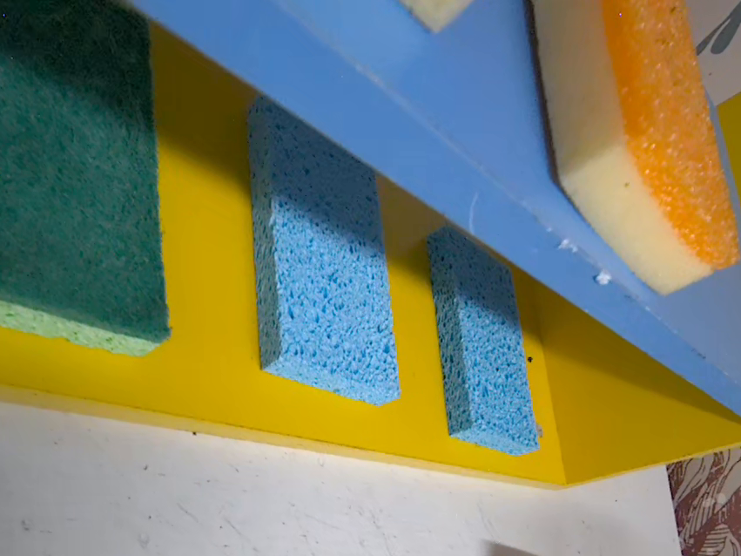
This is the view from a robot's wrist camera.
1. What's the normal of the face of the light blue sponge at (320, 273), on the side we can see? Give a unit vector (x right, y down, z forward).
[0.74, -0.42, -0.53]
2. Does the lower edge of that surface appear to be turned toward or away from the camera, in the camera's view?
Toward
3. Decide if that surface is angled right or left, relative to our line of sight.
Right
